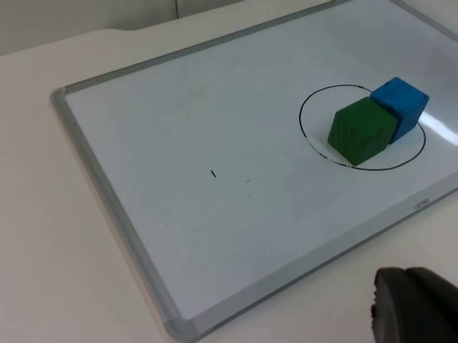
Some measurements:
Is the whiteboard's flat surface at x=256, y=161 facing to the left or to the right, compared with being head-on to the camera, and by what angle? 4 deg right
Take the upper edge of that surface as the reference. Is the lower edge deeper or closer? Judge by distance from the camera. closer
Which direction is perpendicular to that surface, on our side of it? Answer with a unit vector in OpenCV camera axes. [0.00, -0.66, -0.75]
